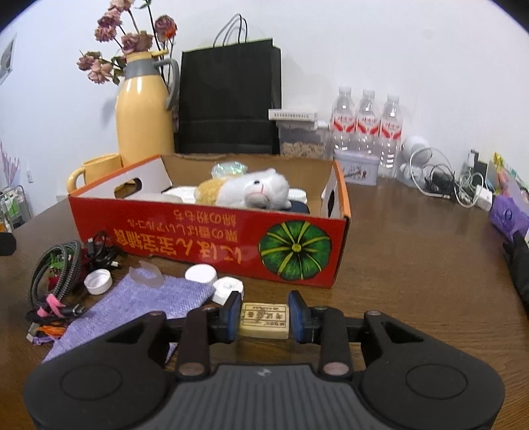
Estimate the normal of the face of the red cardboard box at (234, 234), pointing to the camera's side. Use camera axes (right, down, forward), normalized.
[-0.22, 0.44, -0.87]
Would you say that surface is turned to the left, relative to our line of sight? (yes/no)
Yes
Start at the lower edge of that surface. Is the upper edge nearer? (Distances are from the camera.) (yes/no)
Yes
